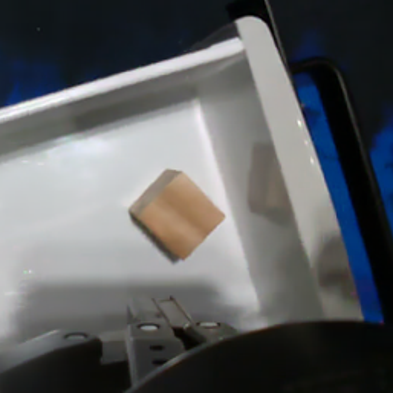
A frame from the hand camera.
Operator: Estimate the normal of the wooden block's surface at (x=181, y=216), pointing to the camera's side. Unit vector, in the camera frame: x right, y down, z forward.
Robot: x=0.25, y=0.06, z=-0.97
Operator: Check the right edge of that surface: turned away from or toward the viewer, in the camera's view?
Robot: away
